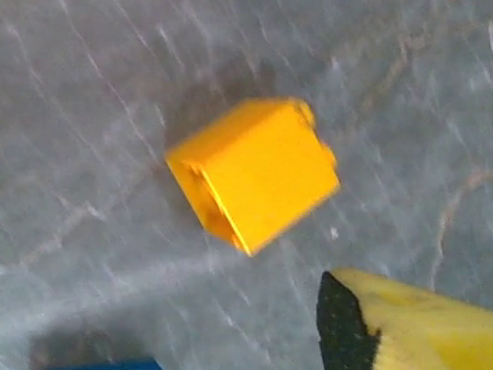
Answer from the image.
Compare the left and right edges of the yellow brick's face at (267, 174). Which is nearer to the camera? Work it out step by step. Normal (right, down, forward): x=0.47, y=0.12, z=-0.88
Result: left
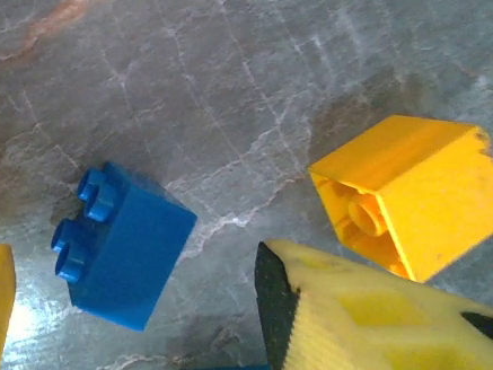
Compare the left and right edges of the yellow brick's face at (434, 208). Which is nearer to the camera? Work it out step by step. Normal (right, down, forward): x=0.45, y=0.23, z=-0.86
Result: left
